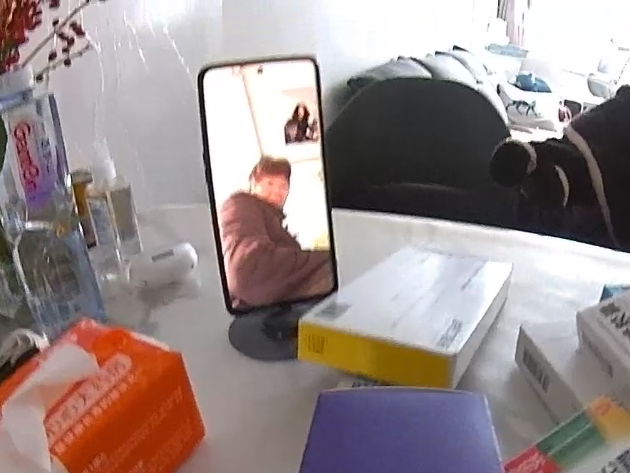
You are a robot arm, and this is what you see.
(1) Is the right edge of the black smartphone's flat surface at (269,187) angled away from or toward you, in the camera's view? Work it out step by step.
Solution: Normal (right, down, forward): (0.27, 0.09, -0.96)
Result: away
